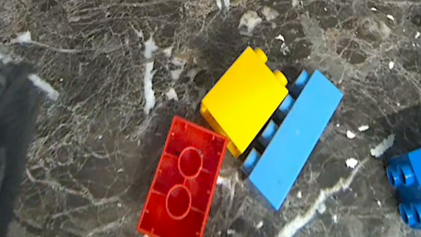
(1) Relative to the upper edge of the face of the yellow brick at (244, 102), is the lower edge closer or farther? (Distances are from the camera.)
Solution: closer
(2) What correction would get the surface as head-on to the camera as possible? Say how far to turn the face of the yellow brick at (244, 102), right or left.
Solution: turn it 7 deg left
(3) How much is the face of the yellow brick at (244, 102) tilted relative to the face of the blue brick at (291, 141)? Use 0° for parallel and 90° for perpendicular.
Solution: 0 deg
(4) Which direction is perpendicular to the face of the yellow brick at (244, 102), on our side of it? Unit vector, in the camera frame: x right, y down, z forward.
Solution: [0.06, -0.14, -0.99]
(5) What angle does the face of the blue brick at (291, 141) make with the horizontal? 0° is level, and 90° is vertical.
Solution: 1 deg
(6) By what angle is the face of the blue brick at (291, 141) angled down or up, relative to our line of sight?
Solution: 6 deg up
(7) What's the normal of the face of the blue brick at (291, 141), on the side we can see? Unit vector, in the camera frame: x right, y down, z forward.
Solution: [0.06, -0.14, -0.99]
